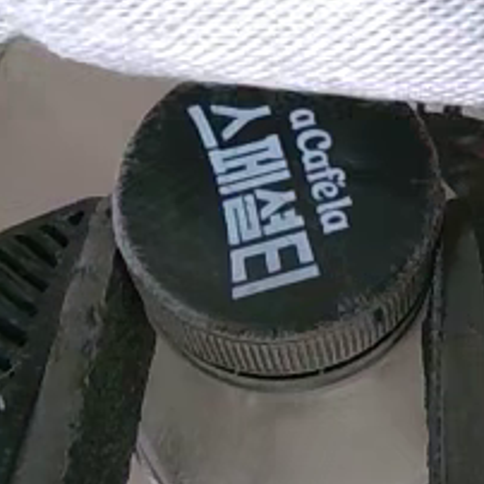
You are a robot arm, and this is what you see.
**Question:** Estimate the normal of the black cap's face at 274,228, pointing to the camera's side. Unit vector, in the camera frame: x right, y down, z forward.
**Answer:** x=-0.13, y=-0.37, z=-0.92

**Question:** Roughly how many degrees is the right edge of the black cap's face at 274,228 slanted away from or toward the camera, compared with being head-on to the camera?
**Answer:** toward by 6 degrees

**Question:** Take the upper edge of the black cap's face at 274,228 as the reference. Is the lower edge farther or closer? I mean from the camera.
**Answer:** closer

